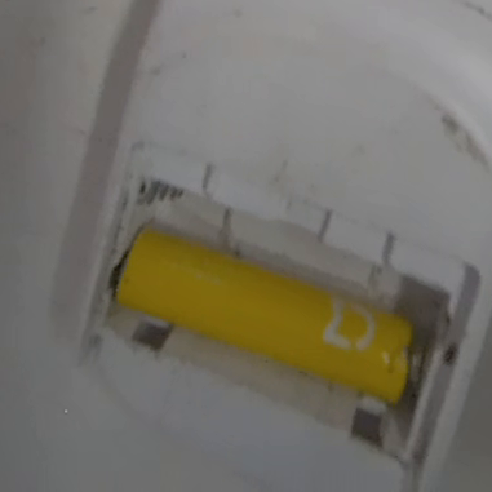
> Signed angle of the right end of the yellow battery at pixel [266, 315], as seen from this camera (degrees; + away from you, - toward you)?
-2
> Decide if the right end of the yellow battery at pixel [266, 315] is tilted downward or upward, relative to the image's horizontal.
down
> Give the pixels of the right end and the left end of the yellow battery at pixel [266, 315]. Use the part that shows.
[410, 368] and [125, 263]
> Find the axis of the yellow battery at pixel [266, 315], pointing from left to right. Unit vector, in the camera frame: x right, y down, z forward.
[0.95, 0.31, -0.08]
